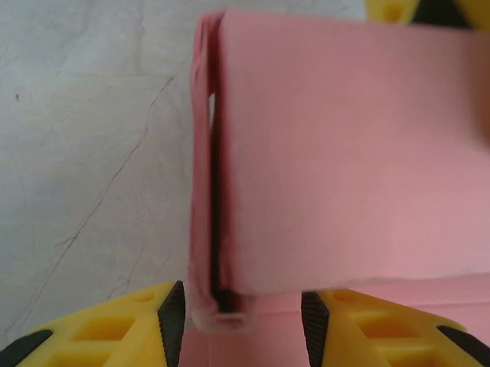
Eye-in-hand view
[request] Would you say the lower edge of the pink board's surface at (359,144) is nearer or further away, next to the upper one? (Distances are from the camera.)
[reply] nearer
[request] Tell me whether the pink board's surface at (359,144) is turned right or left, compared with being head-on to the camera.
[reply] right
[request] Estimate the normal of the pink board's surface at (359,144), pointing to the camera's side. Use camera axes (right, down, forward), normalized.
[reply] x=0.15, y=-0.16, z=-0.98
